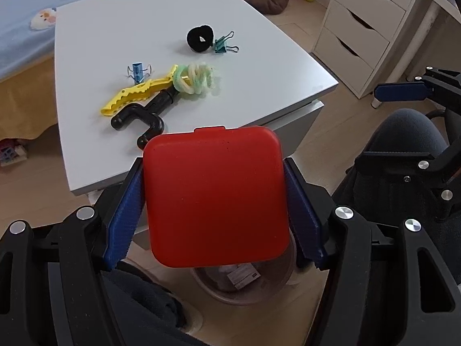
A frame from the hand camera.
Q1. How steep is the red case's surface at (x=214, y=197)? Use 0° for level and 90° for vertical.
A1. 25°

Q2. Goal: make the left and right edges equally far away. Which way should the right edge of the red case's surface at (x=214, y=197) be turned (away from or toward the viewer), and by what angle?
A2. 0°

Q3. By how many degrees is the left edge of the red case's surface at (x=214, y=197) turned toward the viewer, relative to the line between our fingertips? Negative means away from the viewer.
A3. -1

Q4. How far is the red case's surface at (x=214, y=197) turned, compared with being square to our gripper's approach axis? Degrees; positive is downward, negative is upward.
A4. -31

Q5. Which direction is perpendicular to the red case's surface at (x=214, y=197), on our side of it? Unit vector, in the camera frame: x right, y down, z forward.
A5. (0.06, 0.00, -1.00)

